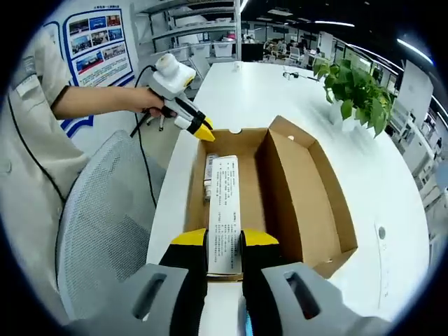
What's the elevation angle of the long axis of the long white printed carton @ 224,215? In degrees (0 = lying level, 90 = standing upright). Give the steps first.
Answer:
Ends: upper 225,155; lower 223,274
Axis, lower to upper (right, down, forward): x=0.02, y=-0.82, z=0.57
Up: x=-0.05, y=-0.63, z=-0.78
Result: 4°
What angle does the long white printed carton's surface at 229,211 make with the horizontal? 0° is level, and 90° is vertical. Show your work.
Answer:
Normal (right, down, forward): x=-0.13, y=-0.57, z=-0.81
Up: x=-0.05, y=-0.63, z=-0.78
Result: 6°
